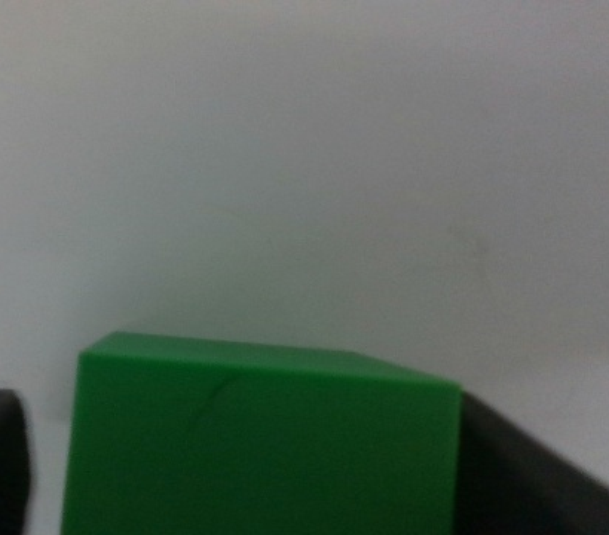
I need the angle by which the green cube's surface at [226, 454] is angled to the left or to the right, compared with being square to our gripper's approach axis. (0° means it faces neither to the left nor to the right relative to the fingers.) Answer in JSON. {"direction": "right", "degrees": 3}
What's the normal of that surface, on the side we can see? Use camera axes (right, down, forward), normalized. [0.21, -0.02, -0.98]
